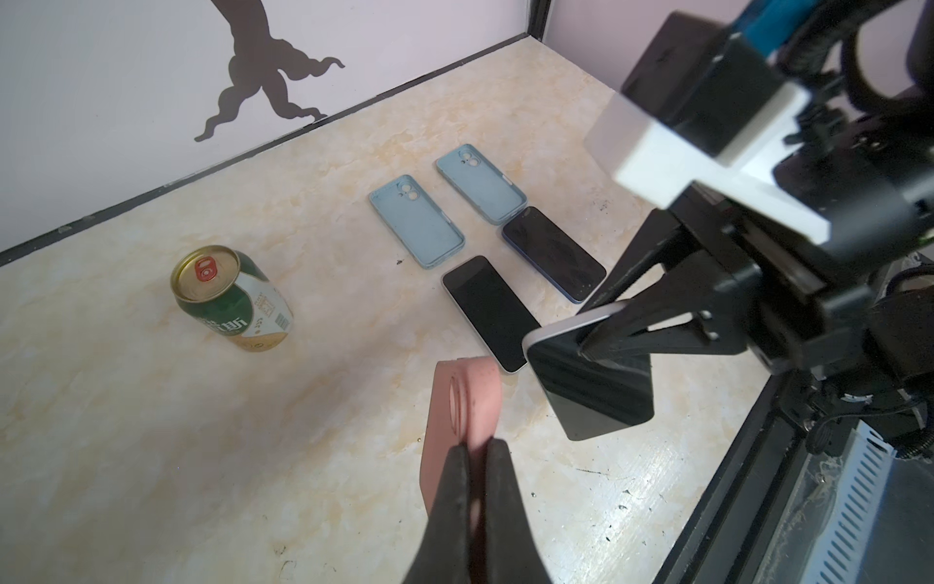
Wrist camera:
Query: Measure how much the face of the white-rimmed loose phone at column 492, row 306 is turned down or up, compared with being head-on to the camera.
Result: 27 degrees up
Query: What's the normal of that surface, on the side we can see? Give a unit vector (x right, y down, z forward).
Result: x=0.06, y=-0.48, z=-0.87
